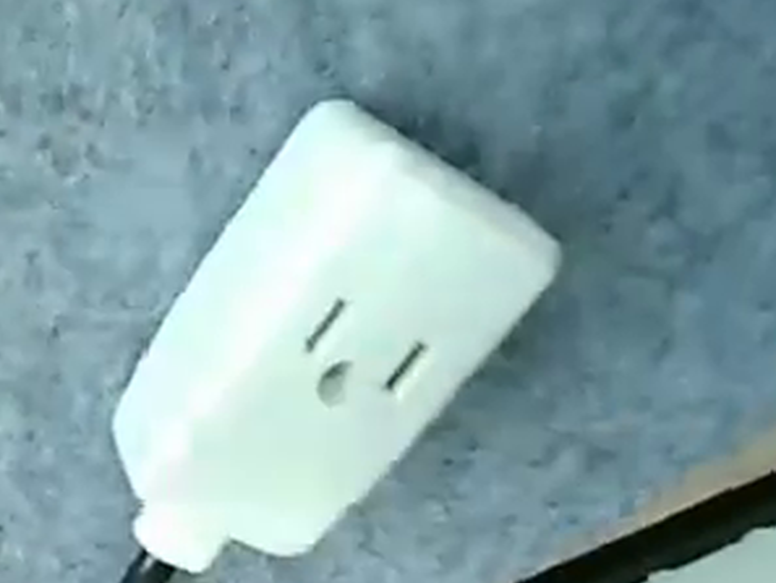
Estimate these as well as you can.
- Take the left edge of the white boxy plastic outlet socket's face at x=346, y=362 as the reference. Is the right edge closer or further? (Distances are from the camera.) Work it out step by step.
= Normal (right, down, forward): [0.32, 0.44, -0.84]
Result: further
